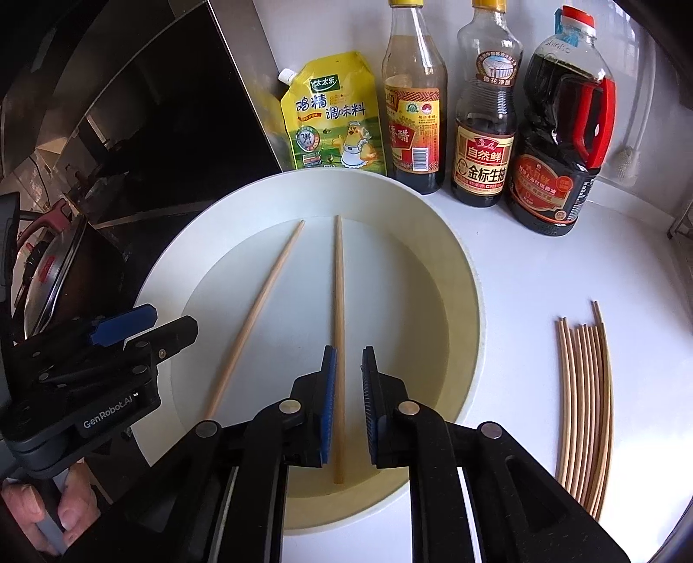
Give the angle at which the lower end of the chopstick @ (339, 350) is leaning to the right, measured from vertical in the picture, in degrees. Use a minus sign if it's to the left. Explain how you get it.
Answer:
Ends: lower (340, 483); upper (339, 215)
Result: 0
